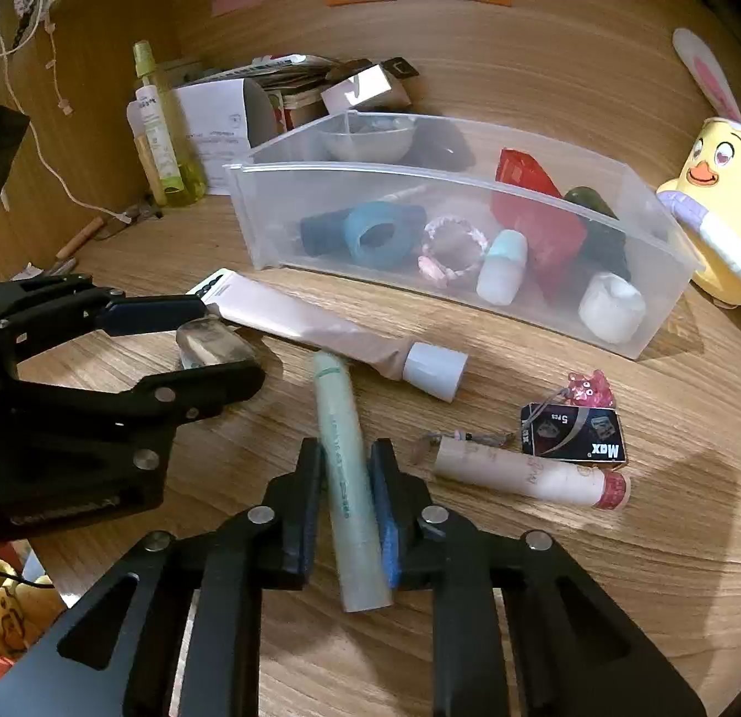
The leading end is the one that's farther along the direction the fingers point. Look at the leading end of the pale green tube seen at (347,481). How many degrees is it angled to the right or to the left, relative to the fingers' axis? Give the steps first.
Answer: Ends: upper (328,350); lower (367,610)
Axis, lower to upper (right, down, forward): x=-0.18, y=-0.74, z=0.65
Fingers: x=-0.08, y=-0.23, z=0.97
Result: 9 degrees to the left
